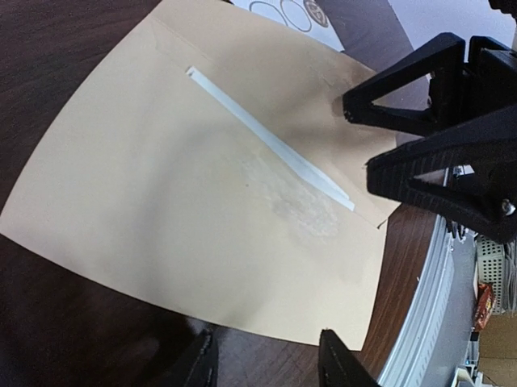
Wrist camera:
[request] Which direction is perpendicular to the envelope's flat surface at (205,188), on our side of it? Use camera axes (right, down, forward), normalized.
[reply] [0.62, -0.15, -0.77]
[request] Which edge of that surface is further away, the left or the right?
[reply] right
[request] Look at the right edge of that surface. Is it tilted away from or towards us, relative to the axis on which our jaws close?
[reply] away
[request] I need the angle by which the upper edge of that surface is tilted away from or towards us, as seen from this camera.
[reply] 11° away
